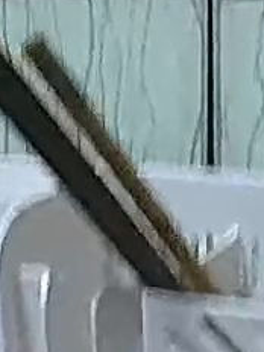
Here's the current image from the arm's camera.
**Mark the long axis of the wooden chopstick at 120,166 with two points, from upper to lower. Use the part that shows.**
28,40 and 209,295

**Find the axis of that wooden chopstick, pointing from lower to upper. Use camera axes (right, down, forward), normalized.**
(-0.53, -0.78, -0.33)

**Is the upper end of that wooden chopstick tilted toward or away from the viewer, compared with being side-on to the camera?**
toward

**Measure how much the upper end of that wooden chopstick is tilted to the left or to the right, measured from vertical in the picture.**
left by 35°

